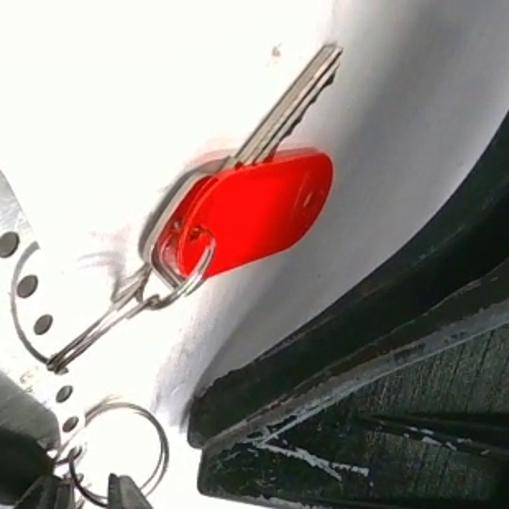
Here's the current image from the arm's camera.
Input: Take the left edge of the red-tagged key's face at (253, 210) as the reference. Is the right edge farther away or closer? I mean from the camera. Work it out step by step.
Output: Normal (right, down, forward): x=0.75, y=0.46, z=-0.48
Result: Farther away
